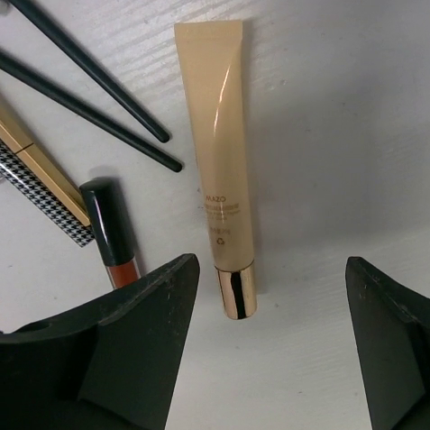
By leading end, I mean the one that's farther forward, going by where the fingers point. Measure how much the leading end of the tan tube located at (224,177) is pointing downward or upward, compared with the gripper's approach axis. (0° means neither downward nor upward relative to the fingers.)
Upward by 63 degrees.
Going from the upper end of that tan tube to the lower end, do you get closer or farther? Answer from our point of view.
Farther.
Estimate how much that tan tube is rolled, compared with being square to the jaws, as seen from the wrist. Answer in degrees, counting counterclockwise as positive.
3
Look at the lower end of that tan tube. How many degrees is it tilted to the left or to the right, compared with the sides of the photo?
To the right by 6 degrees.
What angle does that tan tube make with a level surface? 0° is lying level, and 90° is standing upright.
5 degrees.
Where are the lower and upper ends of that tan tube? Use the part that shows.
(240,318) and (207,21)
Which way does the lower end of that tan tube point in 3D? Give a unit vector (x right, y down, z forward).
[0.11, 0.92, 0.37]
